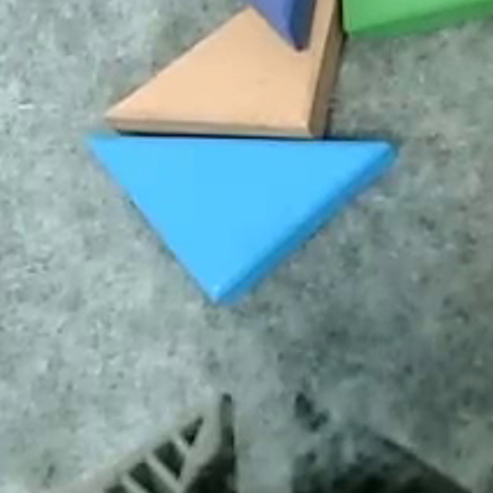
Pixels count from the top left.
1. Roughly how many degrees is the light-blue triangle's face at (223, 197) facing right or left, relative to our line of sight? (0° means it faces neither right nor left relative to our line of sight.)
Left by 21 deg.
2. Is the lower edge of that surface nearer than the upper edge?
Yes.
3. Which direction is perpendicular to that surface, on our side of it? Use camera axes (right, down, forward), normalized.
[-0.32, -0.21, -0.92]
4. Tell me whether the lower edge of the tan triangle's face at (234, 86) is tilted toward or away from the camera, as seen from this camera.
Toward the camera.
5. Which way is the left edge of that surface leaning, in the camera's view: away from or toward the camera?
Away from the camera.
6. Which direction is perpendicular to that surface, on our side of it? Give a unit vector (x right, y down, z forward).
[-0.42, -0.34, -0.84]
